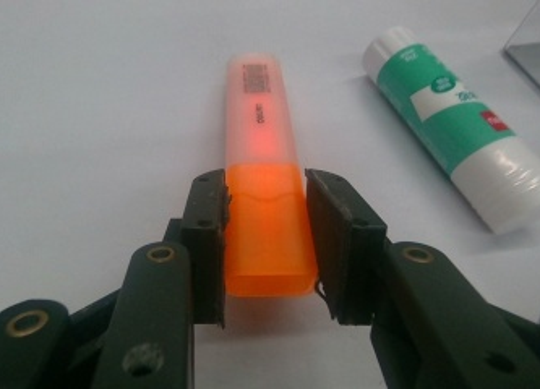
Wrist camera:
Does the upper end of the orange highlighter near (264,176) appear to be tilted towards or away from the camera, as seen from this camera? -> Away.
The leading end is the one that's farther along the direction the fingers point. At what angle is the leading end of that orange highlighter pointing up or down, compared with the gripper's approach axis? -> 32° up.
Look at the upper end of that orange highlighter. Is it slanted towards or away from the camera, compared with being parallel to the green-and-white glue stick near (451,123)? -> Away.
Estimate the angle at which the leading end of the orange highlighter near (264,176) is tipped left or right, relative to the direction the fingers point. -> 0°.
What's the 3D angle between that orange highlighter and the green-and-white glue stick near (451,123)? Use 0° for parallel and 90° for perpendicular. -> 20°.
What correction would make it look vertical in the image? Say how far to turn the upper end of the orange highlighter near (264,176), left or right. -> Turn it 4° right.
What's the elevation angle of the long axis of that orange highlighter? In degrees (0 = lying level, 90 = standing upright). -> 7°.
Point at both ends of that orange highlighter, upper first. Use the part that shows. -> (254,53) and (273,296)
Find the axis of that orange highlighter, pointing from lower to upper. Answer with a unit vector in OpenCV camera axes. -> (-0.07, -0.76, 0.64)
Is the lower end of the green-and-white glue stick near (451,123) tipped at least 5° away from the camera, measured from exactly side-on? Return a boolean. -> False
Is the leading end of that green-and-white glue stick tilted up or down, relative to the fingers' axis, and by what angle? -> 41° up.
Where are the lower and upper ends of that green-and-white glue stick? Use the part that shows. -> (535,219) and (377,37)
